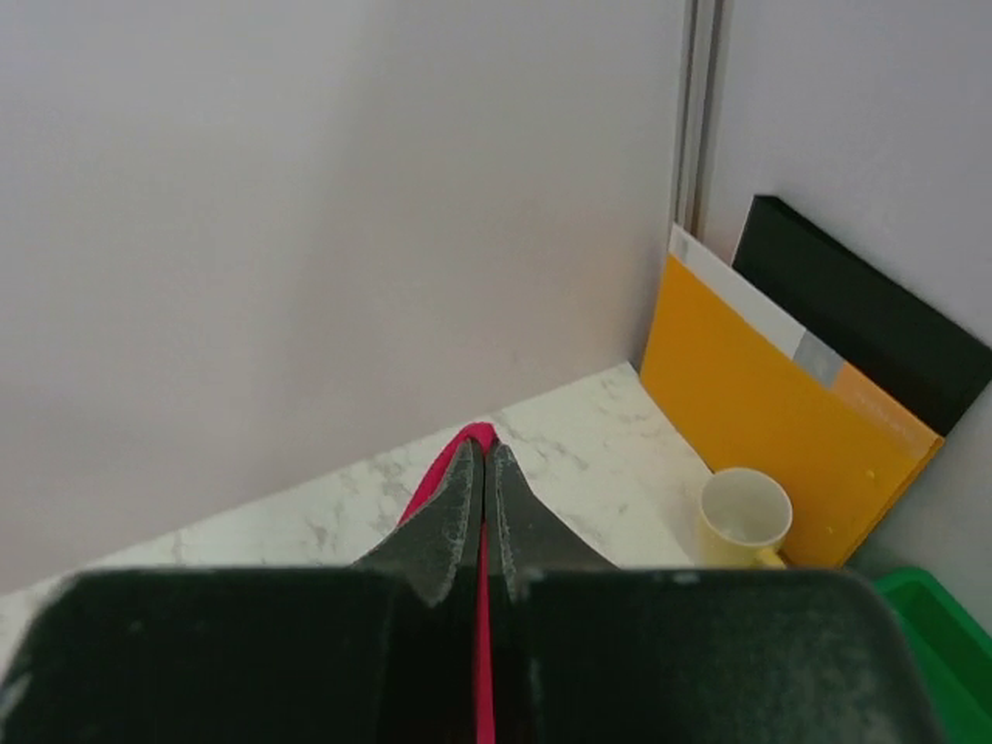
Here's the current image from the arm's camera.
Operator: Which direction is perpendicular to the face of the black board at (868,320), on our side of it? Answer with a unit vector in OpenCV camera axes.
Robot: [-0.91, 0.30, -0.29]
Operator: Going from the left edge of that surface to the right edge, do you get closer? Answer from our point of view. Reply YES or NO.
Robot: YES
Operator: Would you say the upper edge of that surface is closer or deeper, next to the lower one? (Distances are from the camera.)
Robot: Closer
